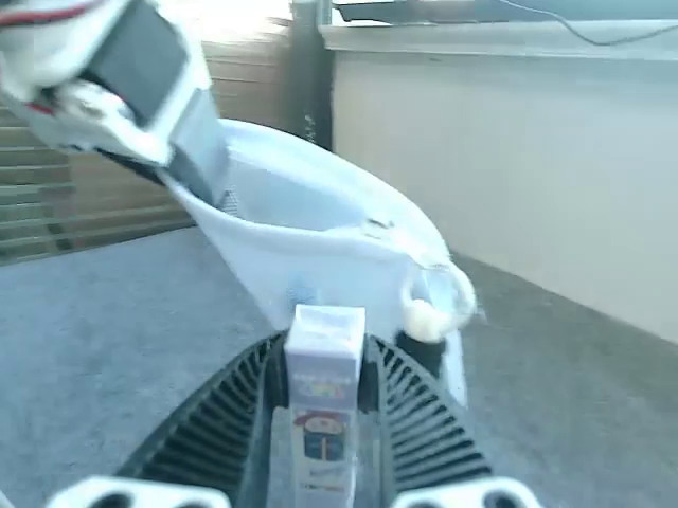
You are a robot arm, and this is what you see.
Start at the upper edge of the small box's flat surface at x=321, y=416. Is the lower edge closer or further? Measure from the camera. Further.
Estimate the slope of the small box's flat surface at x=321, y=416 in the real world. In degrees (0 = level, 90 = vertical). 87 degrees.
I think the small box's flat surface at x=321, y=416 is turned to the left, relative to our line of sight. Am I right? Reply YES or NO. YES
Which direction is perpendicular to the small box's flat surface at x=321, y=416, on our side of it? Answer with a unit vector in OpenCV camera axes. [-0.10, 0.42, -0.90]
